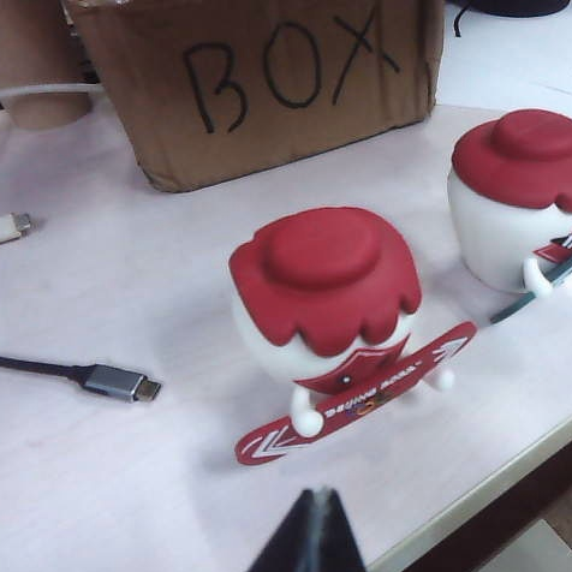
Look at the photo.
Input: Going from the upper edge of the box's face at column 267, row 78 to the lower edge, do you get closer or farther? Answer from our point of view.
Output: Farther
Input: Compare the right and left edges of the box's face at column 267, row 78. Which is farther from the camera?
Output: Right
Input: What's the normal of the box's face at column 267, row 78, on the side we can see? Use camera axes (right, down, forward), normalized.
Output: (0.35, 0.63, -0.70)
